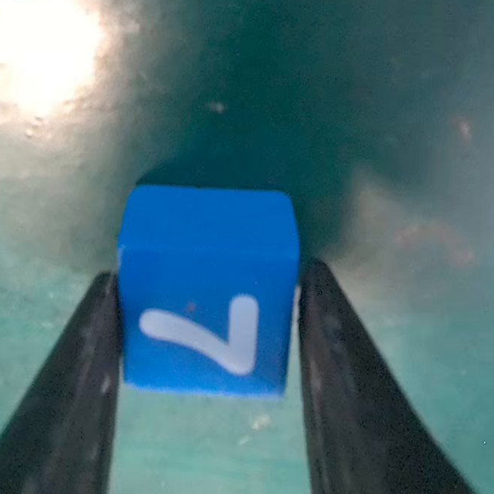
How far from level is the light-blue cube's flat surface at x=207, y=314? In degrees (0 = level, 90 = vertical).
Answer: 8°
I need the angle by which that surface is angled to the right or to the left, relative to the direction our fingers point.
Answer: left by 2°
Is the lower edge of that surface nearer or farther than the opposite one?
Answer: farther
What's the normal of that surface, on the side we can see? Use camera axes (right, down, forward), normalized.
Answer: x=0.06, y=0.57, z=-0.82
